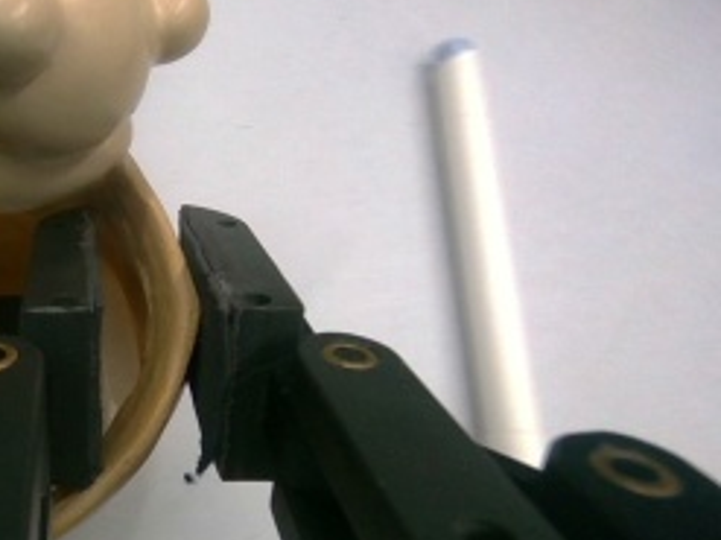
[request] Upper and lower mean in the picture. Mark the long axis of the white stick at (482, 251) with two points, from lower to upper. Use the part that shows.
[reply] (513, 462) and (450, 41)
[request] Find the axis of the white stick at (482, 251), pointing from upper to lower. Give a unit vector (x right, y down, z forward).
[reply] [0.08, 0.93, -0.37]
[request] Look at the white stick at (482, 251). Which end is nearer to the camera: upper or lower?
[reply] the lower end
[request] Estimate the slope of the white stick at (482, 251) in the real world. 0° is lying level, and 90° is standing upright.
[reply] 0 degrees
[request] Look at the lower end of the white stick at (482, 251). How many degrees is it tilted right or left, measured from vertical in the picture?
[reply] 9 degrees right
